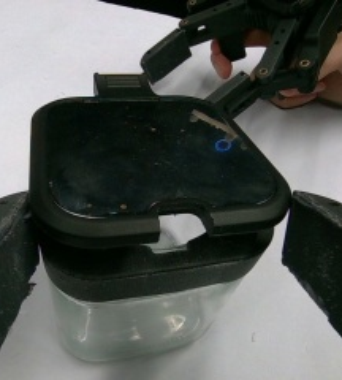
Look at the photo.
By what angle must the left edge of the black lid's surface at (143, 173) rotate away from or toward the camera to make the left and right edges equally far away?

Turn it away from the camera by 9 degrees.

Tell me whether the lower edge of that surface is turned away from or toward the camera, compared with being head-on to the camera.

Toward the camera.

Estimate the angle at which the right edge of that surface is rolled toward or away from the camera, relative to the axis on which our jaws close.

Away from the camera by 5 degrees.

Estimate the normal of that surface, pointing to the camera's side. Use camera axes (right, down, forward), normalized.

(0.16, -0.68, -0.71)

